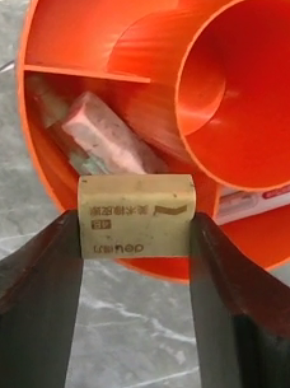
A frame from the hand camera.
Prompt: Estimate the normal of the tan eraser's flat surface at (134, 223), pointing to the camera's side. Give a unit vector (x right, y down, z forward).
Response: x=0.00, y=0.55, z=-0.83

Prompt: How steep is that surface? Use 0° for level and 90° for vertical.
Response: 24 degrees

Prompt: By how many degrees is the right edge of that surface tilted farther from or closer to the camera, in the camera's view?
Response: 1 degree closer

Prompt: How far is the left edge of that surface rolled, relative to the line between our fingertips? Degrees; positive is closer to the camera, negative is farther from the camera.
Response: 1

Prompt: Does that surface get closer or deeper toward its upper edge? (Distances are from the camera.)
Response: Closer

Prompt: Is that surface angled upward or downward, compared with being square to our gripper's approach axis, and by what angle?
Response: 20 degrees up

